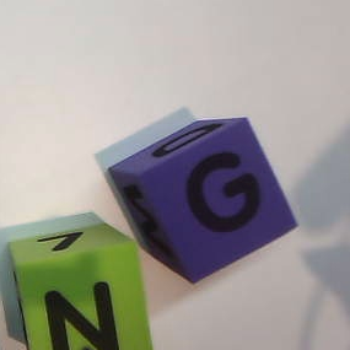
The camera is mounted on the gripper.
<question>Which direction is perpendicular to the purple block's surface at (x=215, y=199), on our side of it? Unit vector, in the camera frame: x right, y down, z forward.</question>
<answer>x=0.34, y=0.07, z=-0.94</answer>
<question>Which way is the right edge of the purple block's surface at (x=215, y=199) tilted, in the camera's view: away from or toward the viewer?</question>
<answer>away</answer>
